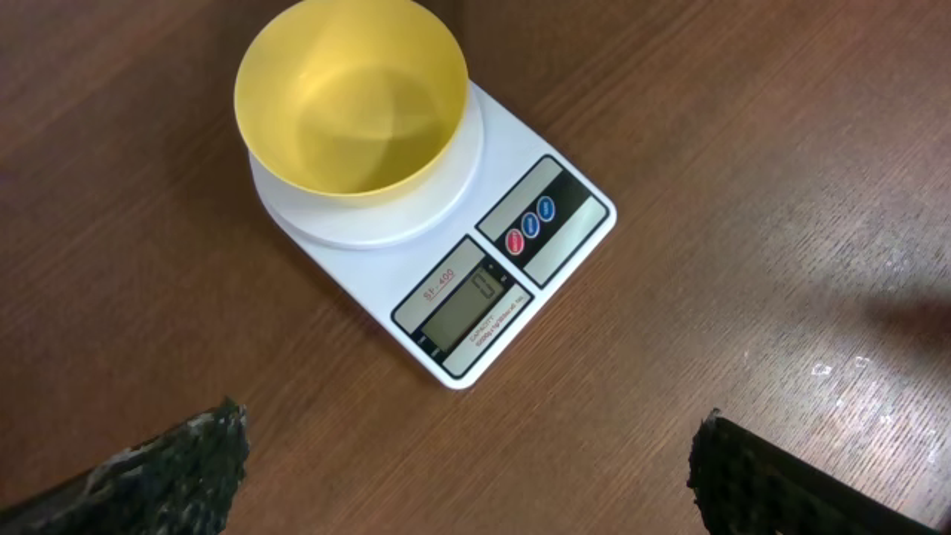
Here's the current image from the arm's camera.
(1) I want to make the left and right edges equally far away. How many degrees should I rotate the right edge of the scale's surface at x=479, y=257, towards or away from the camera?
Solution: turn it towards the camera by 5 degrees
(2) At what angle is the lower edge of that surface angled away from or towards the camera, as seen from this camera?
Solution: towards the camera by 11 degrees
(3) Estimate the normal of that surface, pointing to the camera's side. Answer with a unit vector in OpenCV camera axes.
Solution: x=0.08, y=-0.17, z=-0.98
